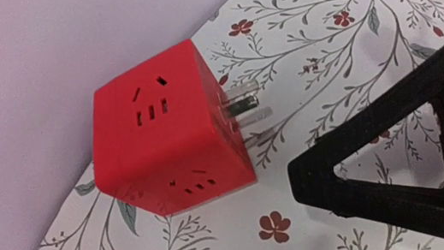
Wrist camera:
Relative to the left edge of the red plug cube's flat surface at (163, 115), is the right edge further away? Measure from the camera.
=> no
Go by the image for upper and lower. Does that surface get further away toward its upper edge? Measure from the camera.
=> yes
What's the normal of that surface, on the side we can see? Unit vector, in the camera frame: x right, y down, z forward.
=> x=-0.36, y=-0.45, z=-0.82
